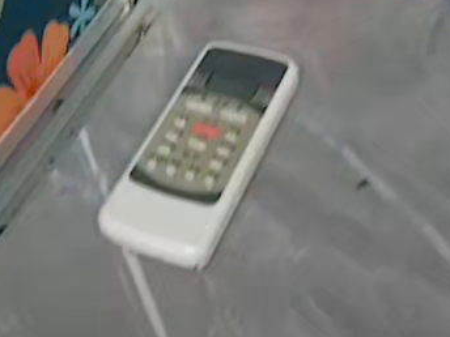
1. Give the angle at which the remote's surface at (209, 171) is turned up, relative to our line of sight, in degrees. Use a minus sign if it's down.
43
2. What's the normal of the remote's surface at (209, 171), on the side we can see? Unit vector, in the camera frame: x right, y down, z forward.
(-0.03, -0.69, -0.73)
